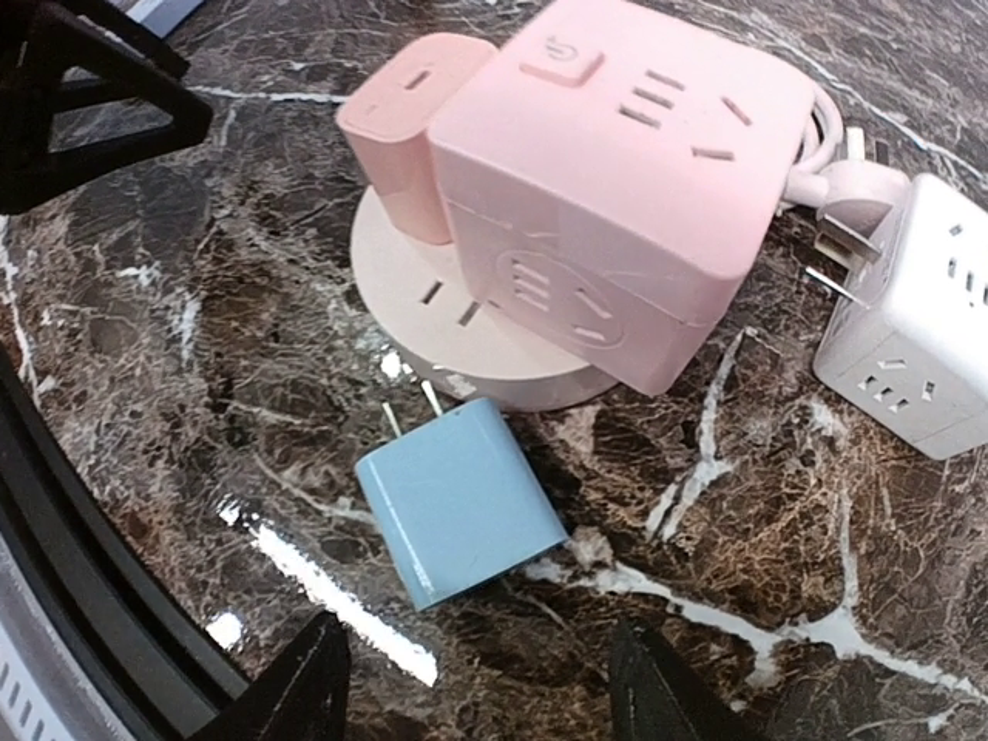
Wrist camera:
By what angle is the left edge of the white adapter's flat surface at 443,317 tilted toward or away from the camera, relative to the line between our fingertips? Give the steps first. Normal (right, down, forward): (-0.10, -0.33, -0.94)
Line between the fingertips: (1.00, -0.01, 0.02)
Result: 7° away
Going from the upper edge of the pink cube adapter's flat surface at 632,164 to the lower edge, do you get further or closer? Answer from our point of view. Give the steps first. Normal (right, down, forward): (-0.09, -0.33, -0.94)
Result: closer
